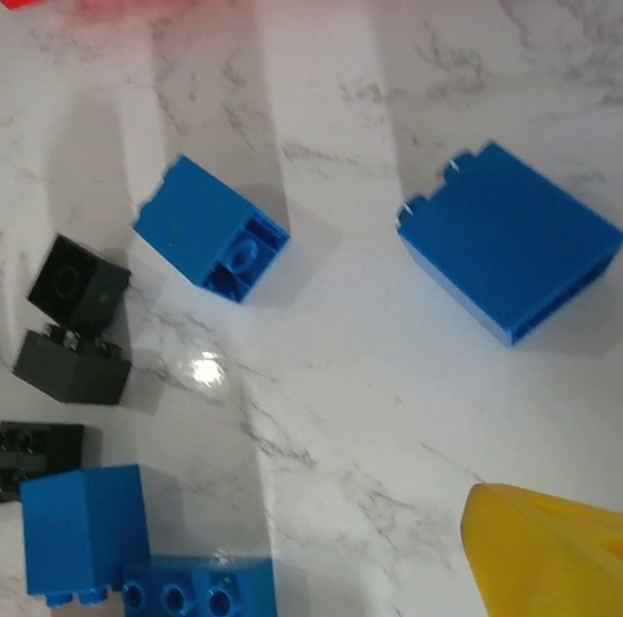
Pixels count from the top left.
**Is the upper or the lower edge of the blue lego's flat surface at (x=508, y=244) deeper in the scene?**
upper

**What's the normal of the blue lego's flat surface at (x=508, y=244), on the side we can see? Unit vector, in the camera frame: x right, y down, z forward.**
(-0.32, -0.18, -0.93)

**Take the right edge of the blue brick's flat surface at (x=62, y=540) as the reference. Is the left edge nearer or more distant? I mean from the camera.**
more distant

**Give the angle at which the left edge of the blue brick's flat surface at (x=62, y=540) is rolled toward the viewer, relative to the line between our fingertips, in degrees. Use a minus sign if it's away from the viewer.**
-29

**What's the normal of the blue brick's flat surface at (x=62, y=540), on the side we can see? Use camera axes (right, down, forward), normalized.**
(-0.33, -0.20, -0.92)

